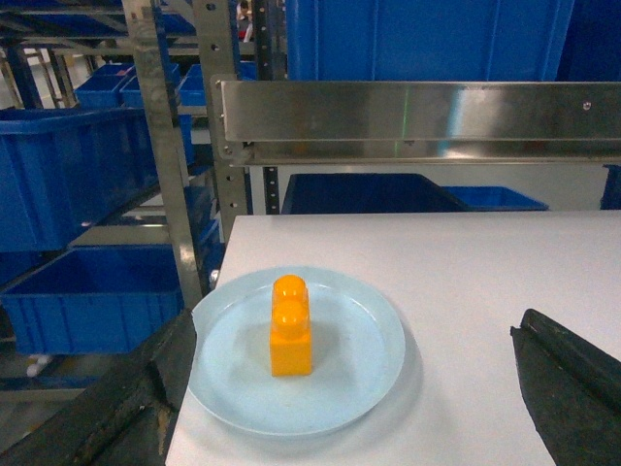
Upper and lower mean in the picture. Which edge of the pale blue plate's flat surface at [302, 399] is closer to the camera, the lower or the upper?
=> Lower.
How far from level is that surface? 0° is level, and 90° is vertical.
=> 2 deg.
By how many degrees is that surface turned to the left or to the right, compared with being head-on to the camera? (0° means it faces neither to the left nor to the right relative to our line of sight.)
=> 0 deg.
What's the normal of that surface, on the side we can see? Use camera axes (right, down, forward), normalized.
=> (0.02, -0.86, -0.52)
